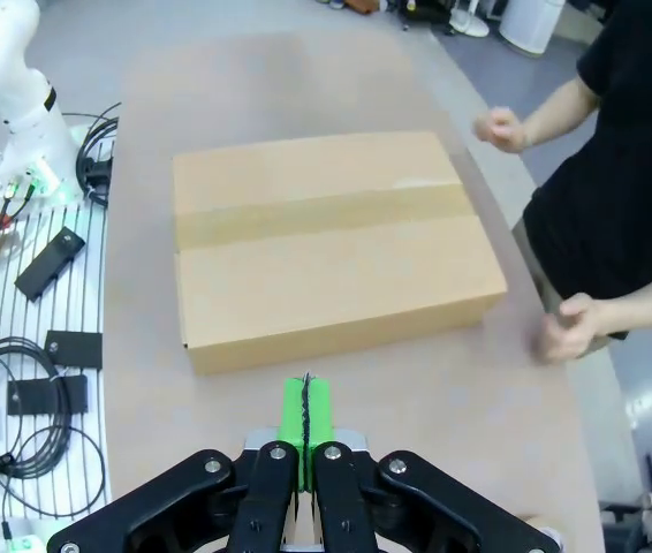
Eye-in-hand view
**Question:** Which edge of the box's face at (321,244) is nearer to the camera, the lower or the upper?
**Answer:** the lower edge

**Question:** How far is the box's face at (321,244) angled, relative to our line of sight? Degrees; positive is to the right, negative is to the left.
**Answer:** 7

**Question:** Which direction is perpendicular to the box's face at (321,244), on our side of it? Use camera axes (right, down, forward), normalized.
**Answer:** [0.11, -0.48, -0.87]

